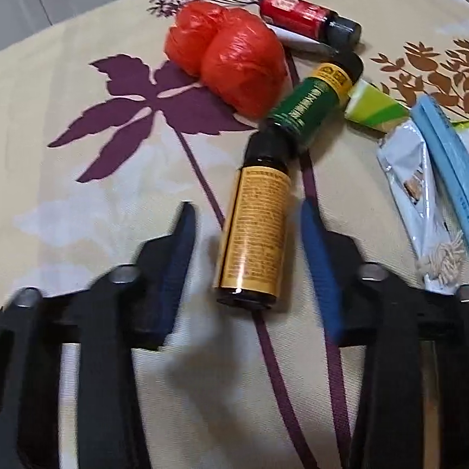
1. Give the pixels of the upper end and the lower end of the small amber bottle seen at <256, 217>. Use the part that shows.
<270, 124> and <242, 308>
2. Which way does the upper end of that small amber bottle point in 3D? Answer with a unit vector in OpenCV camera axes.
x=0.17, y=-0.92, z=0.36
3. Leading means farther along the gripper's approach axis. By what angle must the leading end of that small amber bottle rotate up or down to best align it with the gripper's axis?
turn it 35° down
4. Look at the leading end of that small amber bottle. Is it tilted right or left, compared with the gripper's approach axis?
right
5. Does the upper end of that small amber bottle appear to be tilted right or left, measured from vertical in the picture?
right
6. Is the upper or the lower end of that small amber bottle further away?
the upper end
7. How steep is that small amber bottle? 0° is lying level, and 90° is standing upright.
0°
